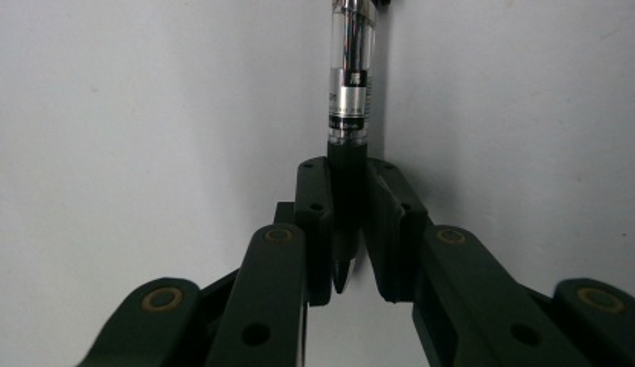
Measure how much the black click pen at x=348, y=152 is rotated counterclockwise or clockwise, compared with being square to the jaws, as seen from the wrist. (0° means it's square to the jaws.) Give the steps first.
Ends: lower x=344, y=293; upper x=353, y=0
Axis, upper to lower (right, down, forward): (0.00, 0.93, 0.37)
Fingers: (0.02, -0.30, 0.95)
Result: 0 deg
